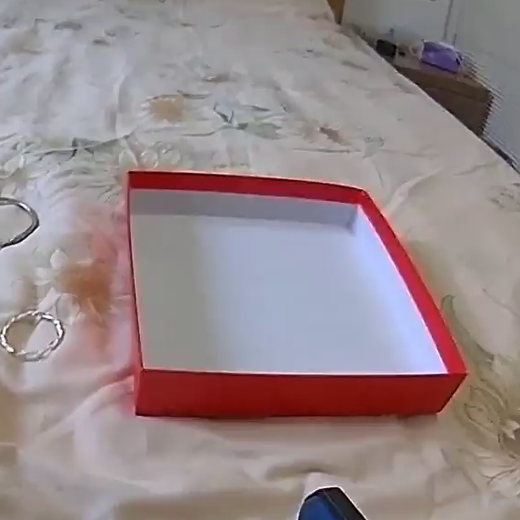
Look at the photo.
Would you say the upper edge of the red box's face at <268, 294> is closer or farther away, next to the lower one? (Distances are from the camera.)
Farther away
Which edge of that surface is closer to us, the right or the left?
Left
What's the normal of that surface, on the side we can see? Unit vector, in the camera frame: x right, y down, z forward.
[0.21, -0.78, -0.59]
